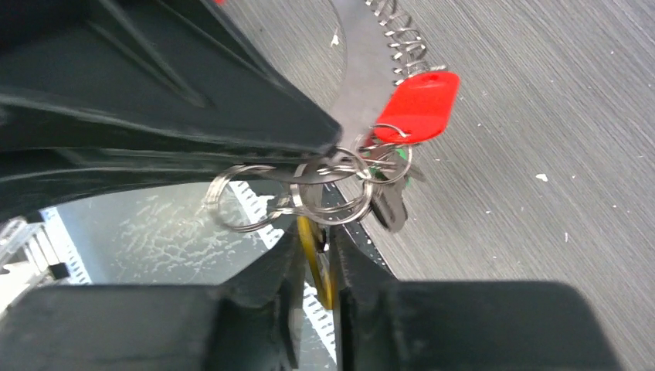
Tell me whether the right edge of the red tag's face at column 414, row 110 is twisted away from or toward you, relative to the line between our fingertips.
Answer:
toward
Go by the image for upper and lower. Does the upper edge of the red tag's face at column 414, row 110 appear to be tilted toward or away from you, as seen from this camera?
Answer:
away
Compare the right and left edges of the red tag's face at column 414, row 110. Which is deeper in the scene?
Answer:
left
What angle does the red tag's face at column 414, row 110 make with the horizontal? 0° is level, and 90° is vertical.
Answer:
42 degrees
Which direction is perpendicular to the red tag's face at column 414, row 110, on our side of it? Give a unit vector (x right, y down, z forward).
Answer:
[-0.27, -0.63, -0.72]
